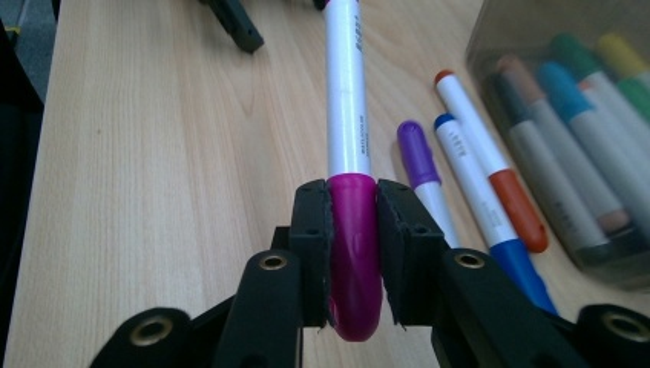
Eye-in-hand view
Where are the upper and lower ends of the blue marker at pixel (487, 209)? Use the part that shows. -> (439, 116) and (543, 317)
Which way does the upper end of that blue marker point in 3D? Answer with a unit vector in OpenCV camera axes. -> x=-0.20, y=-0.83, z=0.51
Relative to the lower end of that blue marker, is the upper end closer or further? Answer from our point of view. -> Further.
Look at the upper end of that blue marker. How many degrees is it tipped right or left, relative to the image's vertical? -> Left by 27°.
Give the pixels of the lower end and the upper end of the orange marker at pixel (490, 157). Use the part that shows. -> (542, 250) and (442, 71)
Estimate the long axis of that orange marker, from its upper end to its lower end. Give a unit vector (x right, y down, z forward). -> x=0.19, y=0.84, z=-0.51
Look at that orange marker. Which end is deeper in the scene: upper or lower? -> The upper end.
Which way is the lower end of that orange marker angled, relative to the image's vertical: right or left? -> Right.
